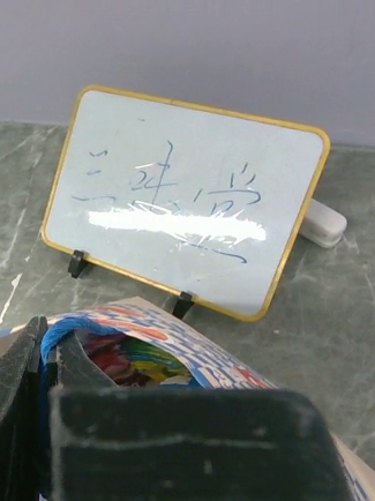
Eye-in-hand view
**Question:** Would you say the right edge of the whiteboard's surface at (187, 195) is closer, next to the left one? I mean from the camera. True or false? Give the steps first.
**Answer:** Normal (right, down, forward): x=-0.24, y=0.01, z=-0.97
Result: True.

